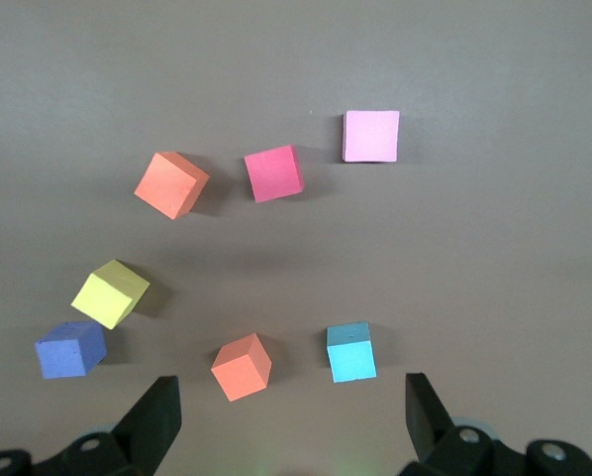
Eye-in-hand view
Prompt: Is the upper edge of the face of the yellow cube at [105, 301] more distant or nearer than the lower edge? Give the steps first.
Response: Normal (right, down, forward): [-0.08, 0.25, -0.96]
Result: Nearer

